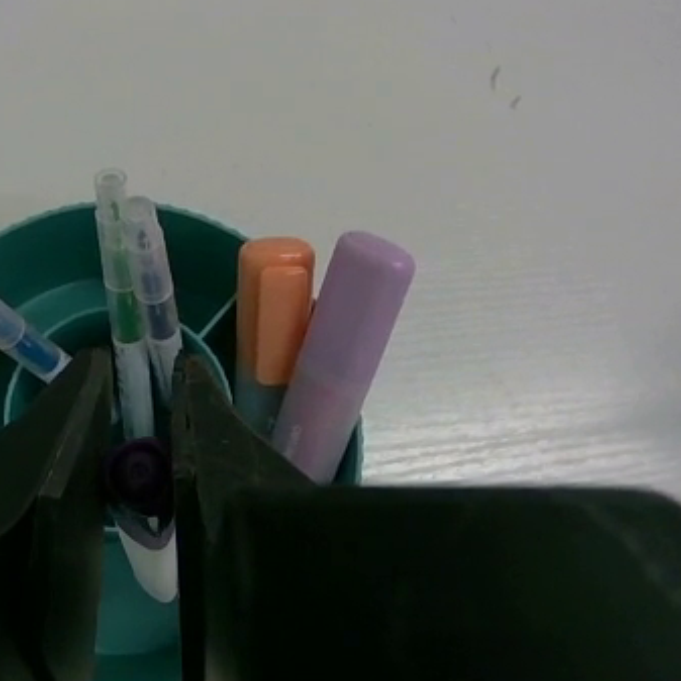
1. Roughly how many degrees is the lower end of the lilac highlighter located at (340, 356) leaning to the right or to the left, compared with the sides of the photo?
19° to the left.
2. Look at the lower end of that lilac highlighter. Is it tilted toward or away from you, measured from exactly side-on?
Away from me.
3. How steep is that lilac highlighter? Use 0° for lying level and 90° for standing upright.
41°.
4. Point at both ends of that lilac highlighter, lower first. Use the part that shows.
(299, 476) and (381, 237)
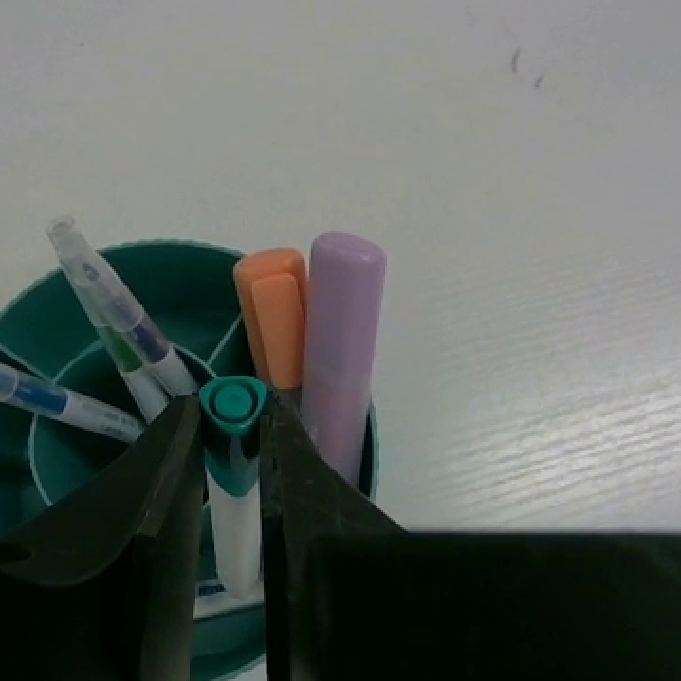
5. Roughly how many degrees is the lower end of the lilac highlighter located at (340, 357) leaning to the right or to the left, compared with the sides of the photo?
5° to the left.
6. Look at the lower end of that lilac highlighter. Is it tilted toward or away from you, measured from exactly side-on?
Away from me.
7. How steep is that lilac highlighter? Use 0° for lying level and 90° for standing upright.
41°.
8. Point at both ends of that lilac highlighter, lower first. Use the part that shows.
(329, 482) and (350, 233)
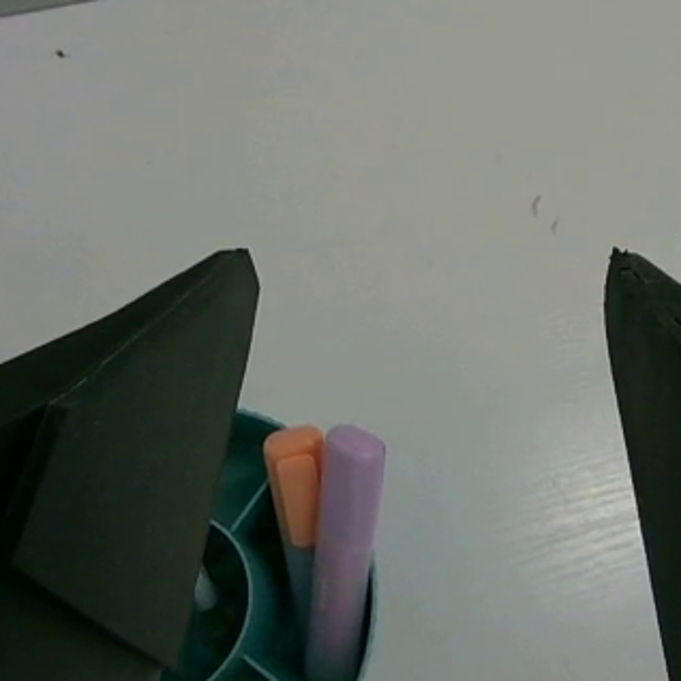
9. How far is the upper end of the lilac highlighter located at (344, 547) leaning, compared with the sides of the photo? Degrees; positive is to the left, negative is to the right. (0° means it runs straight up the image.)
-5
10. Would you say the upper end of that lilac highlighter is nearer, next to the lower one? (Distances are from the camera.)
Yes.
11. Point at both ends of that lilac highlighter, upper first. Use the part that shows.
(356, 427) and (332, 680)
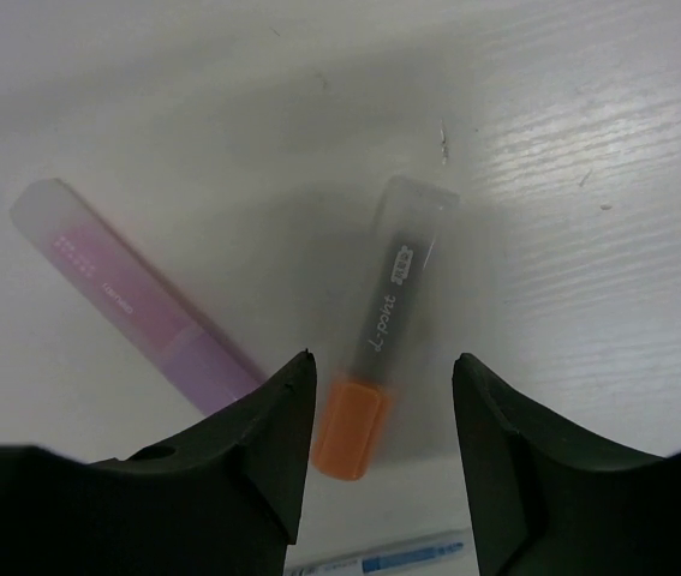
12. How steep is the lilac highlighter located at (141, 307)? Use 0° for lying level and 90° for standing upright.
6°.
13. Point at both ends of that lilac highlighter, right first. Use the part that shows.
(240, 405) and (23, 189)
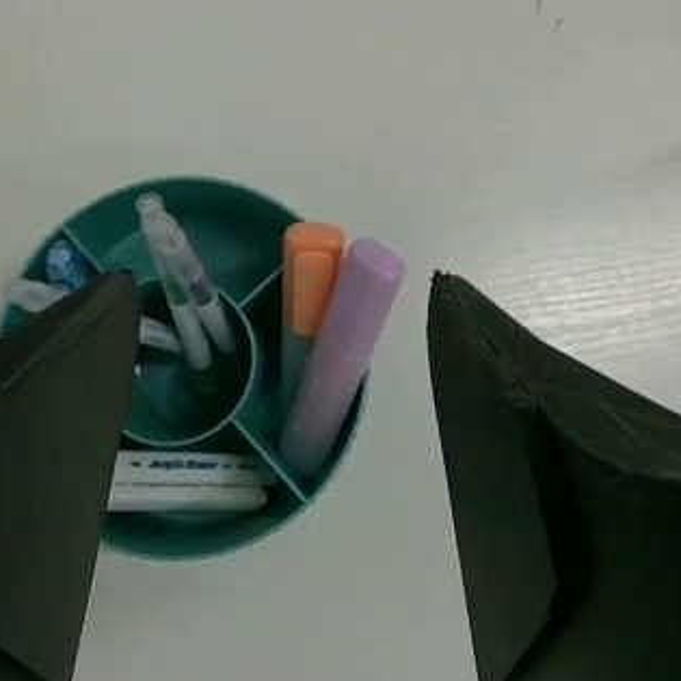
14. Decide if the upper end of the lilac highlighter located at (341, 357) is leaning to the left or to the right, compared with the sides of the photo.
To the right.
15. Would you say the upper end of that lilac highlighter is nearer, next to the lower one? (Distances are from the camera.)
Yes.
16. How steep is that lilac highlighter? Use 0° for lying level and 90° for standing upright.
41°.
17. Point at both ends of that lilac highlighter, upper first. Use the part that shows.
(384, 244) and (297, 474)
